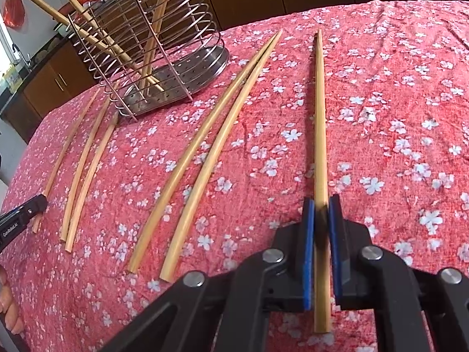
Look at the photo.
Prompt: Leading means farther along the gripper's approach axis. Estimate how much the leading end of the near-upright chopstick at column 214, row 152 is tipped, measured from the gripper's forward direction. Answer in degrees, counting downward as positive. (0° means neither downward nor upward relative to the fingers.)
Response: -38

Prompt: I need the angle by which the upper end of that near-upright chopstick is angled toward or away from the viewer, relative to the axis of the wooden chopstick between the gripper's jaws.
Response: 8 degrees toward the viewer

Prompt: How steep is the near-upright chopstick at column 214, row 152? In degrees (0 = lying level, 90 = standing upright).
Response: 1 degree

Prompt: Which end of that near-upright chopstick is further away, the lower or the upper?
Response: The upper end

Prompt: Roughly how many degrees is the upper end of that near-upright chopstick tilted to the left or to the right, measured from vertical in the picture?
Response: 25 degrees to the right

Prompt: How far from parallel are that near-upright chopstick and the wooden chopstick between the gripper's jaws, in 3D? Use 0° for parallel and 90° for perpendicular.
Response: 10 degrees

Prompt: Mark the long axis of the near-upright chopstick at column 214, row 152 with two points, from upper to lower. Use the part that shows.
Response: column 281, row 30 and column 165, row 280

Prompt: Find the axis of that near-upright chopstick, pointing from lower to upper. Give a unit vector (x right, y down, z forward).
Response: x=0.34, y=-0.85, z=0.41

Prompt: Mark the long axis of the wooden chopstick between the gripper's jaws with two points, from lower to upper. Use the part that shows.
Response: column 322, row 333 and column 319, row 29

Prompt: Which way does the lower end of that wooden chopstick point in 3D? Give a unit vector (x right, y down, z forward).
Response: x=-0.19, y=0.84, z=-0.51

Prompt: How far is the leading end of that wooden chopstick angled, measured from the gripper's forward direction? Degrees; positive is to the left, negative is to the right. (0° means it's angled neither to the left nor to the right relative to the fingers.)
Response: 1

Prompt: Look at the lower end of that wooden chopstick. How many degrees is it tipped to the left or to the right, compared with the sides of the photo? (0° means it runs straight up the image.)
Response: 0 degrees

